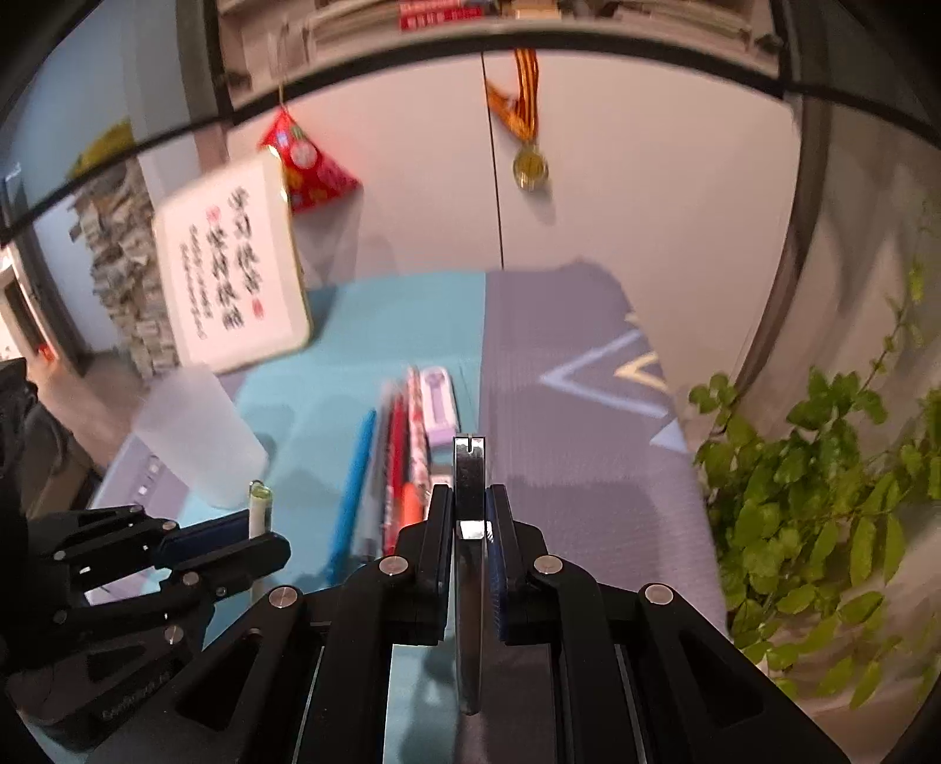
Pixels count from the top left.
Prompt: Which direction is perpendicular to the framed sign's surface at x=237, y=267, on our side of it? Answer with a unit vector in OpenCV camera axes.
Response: [0.13, 0.27, -0.95]

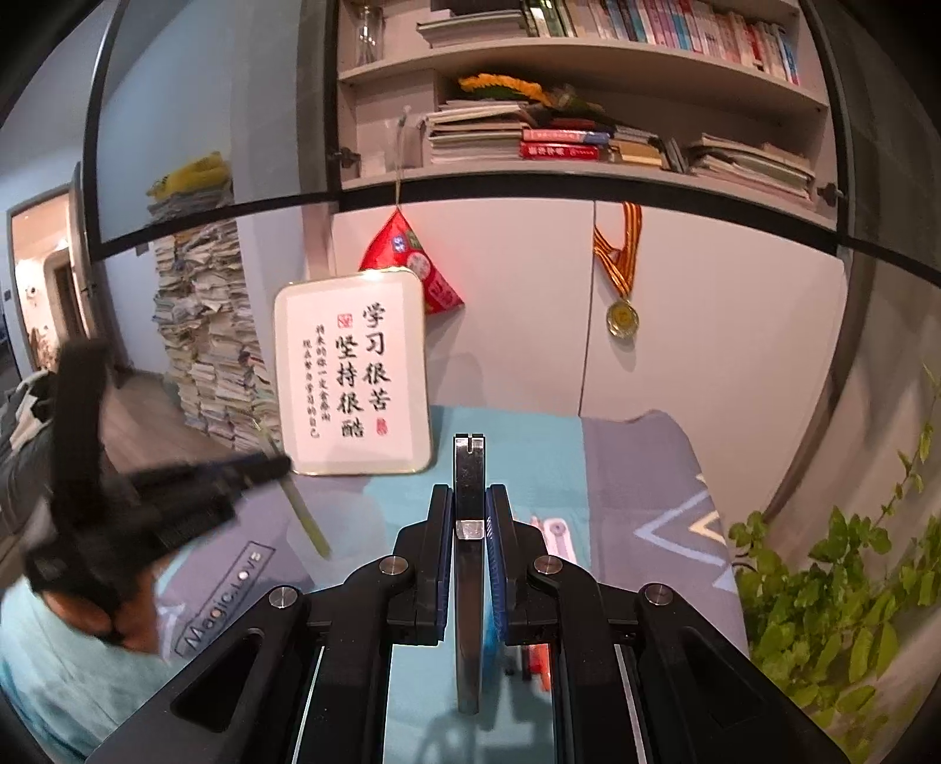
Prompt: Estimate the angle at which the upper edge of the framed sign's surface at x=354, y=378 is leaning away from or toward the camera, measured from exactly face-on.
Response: toward by 2 degrees

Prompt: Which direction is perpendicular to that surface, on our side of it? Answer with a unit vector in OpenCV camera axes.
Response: [0.03, 0.04, -1.00]

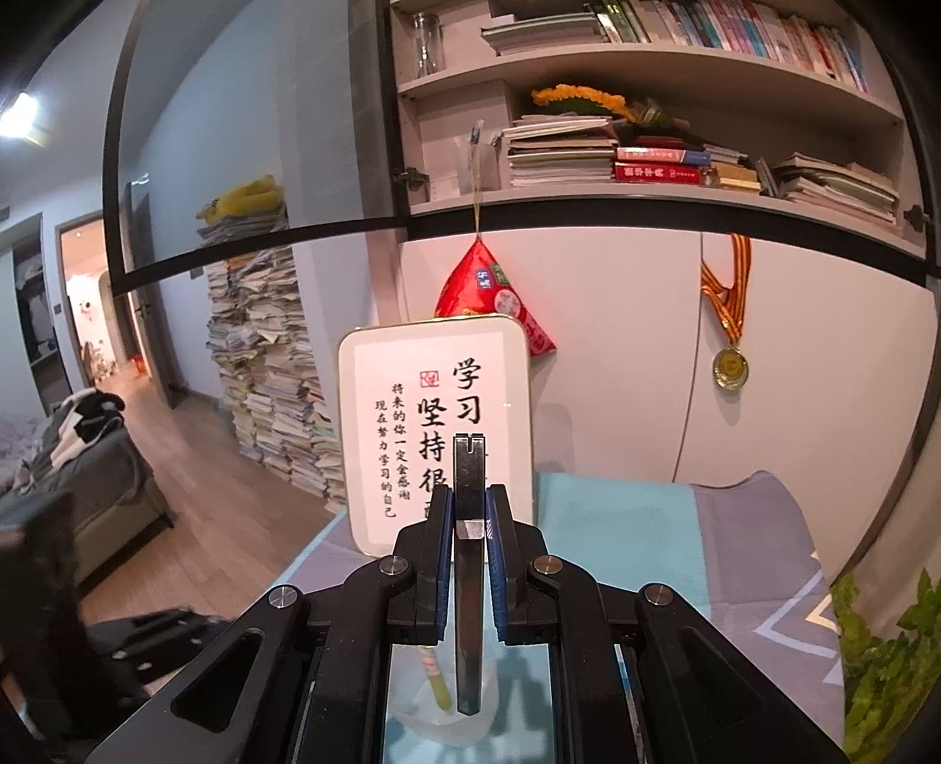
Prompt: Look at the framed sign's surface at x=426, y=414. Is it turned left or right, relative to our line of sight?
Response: left

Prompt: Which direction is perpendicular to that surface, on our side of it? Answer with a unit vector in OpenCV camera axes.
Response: [-0.13, -0.04, -0.99]

